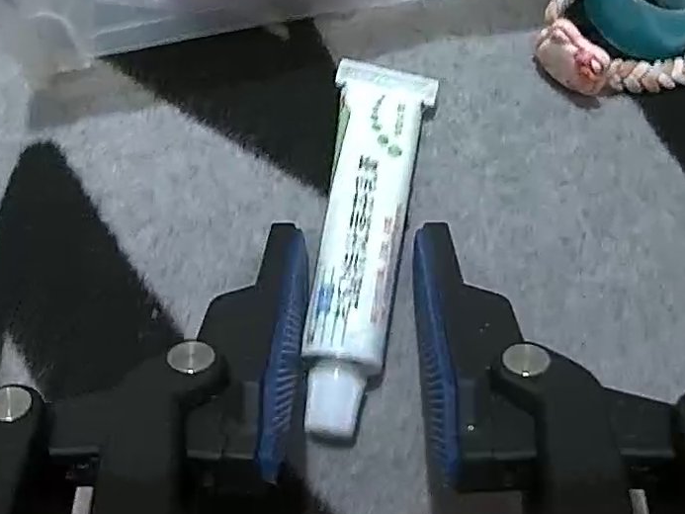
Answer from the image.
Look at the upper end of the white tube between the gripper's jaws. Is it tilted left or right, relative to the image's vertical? right
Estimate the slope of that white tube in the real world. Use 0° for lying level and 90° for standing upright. 4°
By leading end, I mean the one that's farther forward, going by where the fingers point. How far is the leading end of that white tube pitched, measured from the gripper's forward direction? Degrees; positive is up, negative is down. 41
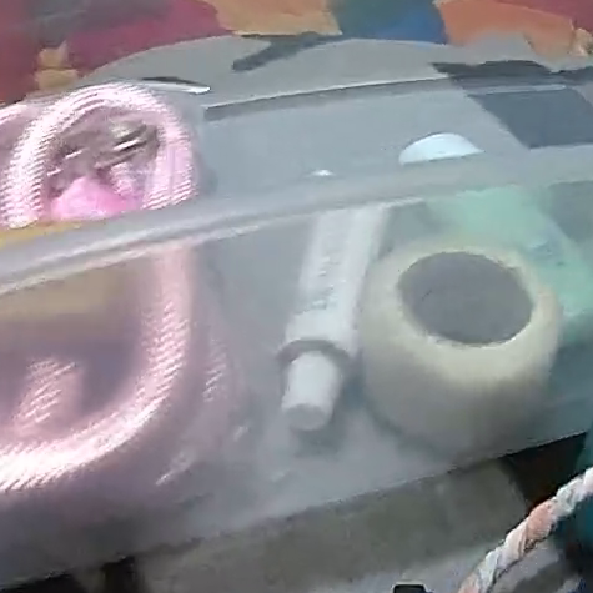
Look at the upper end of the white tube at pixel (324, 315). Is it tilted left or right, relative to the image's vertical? right
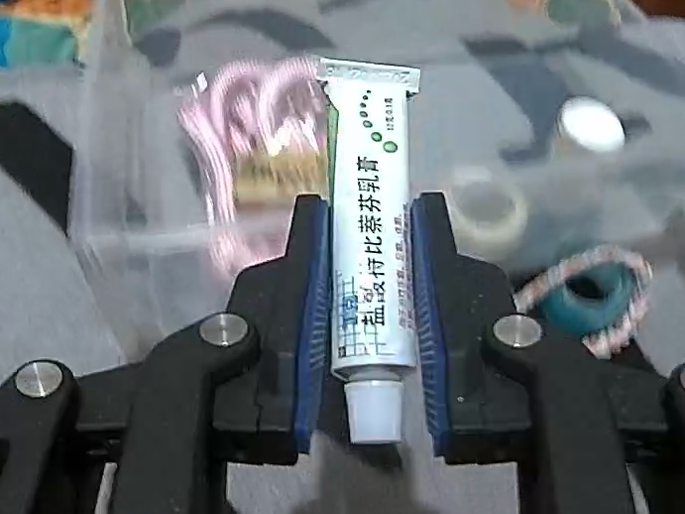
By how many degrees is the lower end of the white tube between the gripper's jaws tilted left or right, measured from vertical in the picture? 2° right
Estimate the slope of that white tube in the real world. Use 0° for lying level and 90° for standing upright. 15°
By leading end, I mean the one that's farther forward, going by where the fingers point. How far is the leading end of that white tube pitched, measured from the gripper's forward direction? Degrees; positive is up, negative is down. 39
